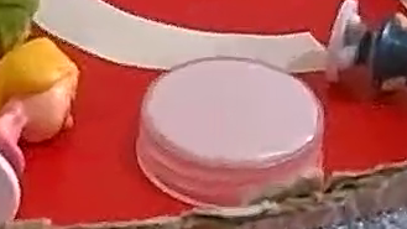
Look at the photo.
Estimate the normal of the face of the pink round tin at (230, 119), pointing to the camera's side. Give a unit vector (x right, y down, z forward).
[0.06, -0.78, -0.62]
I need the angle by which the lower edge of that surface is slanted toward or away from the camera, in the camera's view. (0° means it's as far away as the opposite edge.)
toward by 51°
